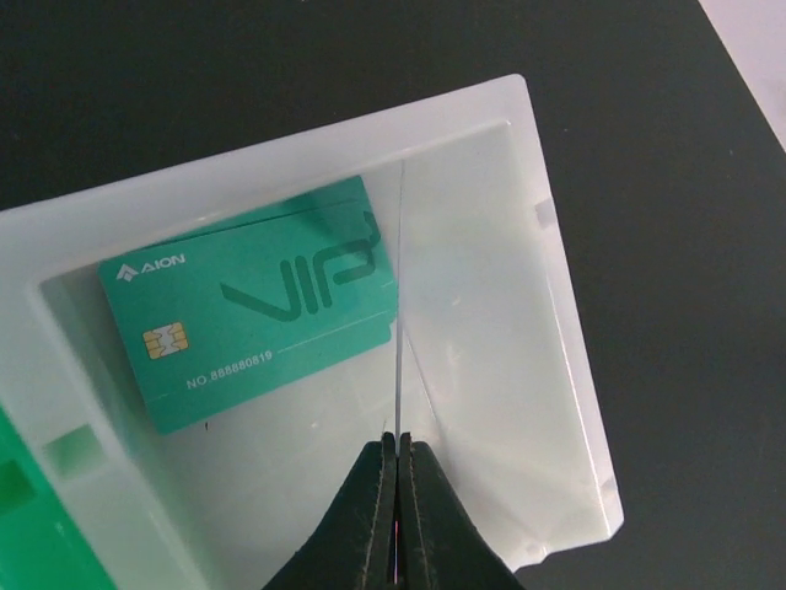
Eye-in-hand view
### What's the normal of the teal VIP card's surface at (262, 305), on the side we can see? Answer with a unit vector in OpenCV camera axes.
[0.55, 0.07, -0.83]

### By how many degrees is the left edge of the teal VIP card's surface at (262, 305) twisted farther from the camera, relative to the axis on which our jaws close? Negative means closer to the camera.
-34

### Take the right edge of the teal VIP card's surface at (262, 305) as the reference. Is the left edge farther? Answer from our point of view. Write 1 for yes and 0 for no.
0

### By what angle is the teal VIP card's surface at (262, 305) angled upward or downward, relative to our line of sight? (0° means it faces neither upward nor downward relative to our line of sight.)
down by 5°

